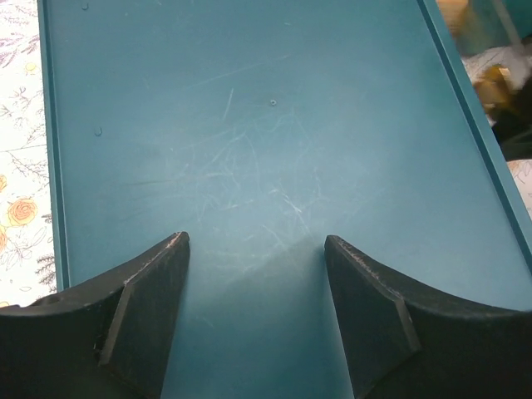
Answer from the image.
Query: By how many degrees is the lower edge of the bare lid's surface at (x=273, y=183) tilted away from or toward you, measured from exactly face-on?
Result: 18° toward
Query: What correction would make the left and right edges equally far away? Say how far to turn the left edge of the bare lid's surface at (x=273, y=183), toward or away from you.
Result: Turn it 6° away from me
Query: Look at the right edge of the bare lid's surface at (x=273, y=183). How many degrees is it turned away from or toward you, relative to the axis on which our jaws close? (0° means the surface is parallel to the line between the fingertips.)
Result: 3° away
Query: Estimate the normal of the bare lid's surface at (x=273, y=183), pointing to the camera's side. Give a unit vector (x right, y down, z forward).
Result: (0.07, -0.27, -0.96)
